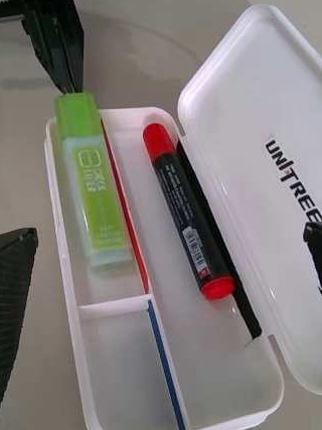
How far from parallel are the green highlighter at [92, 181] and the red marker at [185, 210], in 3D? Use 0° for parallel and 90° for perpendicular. 10°.
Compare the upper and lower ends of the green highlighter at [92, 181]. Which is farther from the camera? Upper.
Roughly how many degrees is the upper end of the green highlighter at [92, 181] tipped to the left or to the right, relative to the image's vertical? Left by 12°.
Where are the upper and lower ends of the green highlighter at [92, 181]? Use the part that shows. [73, 93] and [111, 267]
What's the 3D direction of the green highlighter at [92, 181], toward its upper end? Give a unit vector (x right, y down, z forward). [-0.26, -0.89, 0.38]
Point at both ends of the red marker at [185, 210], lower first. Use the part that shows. [222, 297] and [148, 125]
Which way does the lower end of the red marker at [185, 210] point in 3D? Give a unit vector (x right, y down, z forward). [0.31, 0.80, -0.51]
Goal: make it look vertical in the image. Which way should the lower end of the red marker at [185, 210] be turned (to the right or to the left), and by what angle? Turn it left by 23°.
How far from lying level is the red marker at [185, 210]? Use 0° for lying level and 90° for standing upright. 0°.
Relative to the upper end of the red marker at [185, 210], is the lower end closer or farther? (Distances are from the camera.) Closer.
